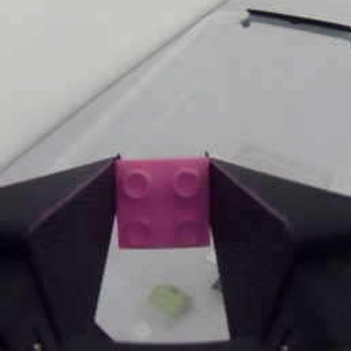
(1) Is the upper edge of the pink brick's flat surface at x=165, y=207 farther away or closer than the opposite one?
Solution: closer
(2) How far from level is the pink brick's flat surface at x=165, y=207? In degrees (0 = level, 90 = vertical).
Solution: 43 deg
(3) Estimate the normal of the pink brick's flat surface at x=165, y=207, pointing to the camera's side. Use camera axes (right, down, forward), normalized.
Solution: x=0.02, y=0.14, z=-0.99
